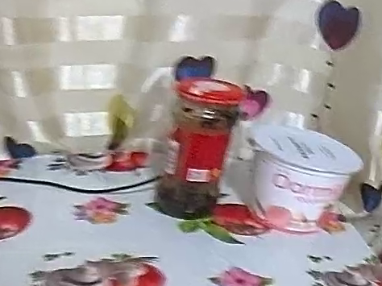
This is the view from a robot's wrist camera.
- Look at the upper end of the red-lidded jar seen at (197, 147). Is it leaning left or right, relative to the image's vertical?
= right
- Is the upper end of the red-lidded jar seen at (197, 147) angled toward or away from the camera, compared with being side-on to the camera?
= toward
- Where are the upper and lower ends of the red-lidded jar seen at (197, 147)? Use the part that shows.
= (212, 78) and (185, 218)
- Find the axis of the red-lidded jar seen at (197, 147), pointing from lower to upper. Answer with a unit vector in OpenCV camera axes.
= [0.13, -0.92, -0.38]
